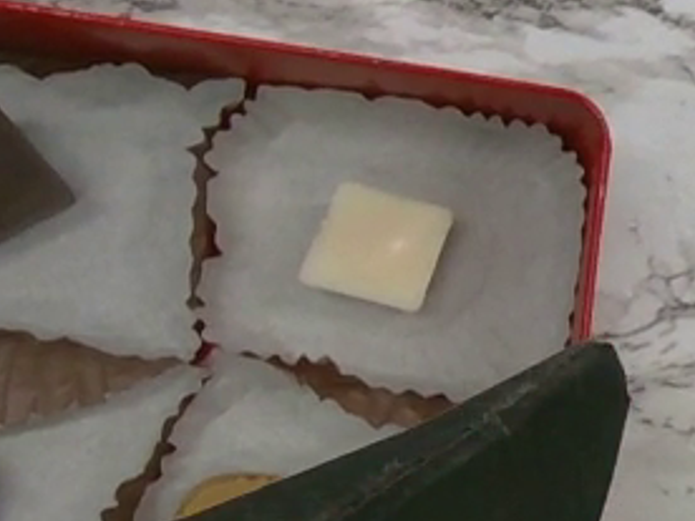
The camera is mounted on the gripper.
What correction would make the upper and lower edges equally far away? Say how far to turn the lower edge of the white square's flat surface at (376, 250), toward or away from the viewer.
Turn it 4 deg away from the viewer.
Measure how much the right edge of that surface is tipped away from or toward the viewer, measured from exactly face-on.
4 deg toward.
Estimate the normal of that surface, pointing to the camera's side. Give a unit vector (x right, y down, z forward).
x=-0.09, y=-0.06, z=-0.99
